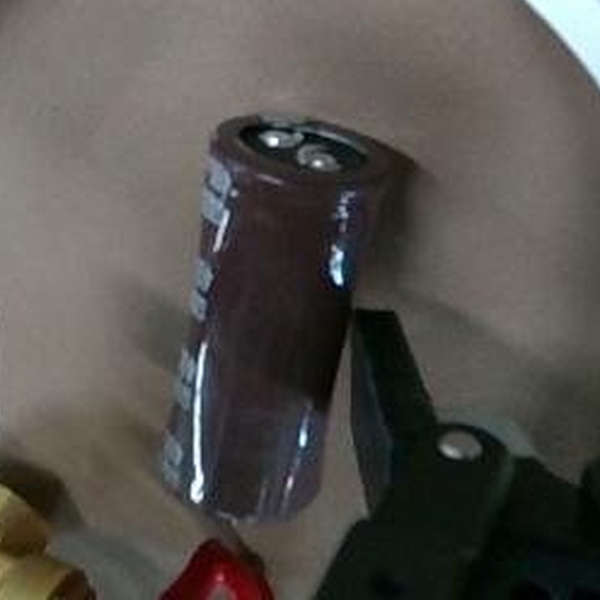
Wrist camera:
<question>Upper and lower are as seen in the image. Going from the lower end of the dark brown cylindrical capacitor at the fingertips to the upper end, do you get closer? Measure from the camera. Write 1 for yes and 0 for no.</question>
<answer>1</answer>
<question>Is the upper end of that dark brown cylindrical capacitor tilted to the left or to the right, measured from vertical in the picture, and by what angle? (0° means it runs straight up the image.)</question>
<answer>right by 11°</answer>
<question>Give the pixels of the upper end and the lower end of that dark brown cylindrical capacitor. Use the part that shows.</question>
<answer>(306, 119) and (231, 519)</answer>
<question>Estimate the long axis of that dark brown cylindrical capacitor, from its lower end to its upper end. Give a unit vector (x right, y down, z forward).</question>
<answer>[0.18, -0.89, -0.42]</answer>
